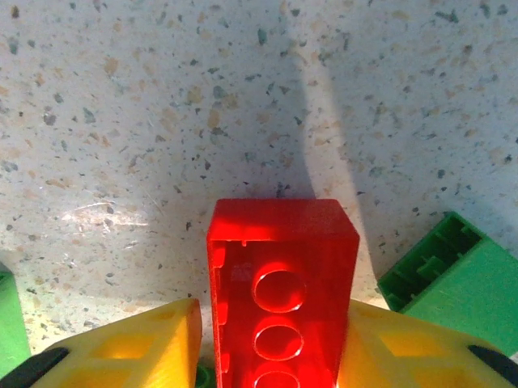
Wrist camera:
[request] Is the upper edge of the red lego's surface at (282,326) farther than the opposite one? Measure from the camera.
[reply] No
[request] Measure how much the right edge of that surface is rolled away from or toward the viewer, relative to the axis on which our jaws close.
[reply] Away from the viewer by 1 deg
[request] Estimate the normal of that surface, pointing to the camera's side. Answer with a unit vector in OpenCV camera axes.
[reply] [0.01, 0.35, -0.94]
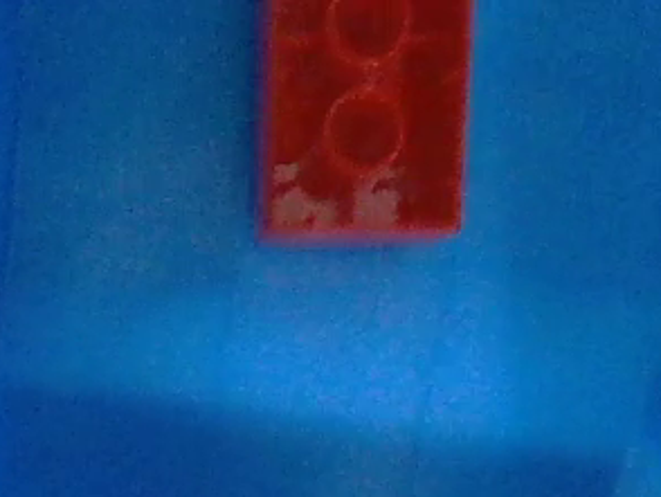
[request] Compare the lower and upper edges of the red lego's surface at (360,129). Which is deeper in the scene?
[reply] The upper edge
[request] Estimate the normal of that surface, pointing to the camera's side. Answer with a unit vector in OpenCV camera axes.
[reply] [0.11, -0.10, -0.99]
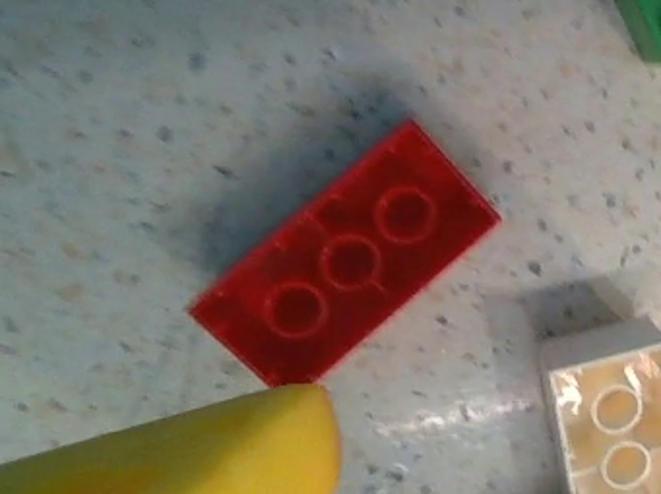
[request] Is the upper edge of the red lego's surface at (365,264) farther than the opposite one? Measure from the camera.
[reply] No
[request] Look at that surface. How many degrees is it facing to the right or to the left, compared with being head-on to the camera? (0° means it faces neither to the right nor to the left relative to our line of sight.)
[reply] To the left by 5 deg
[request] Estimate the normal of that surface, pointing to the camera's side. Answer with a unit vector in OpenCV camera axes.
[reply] [-0.13, 0.24, -0.96]
